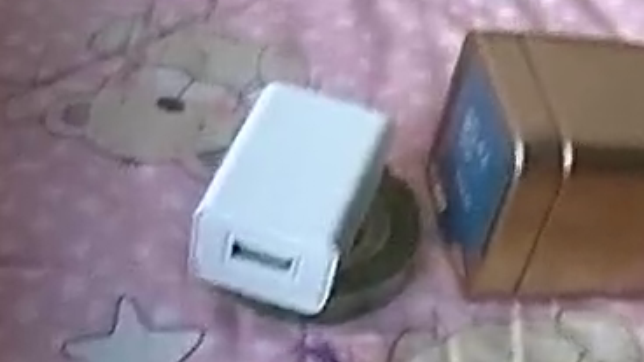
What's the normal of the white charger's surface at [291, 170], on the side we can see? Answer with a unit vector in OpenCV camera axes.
[0.11, -0.69, -0.72]

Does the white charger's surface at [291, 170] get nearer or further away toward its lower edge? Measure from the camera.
Nearer

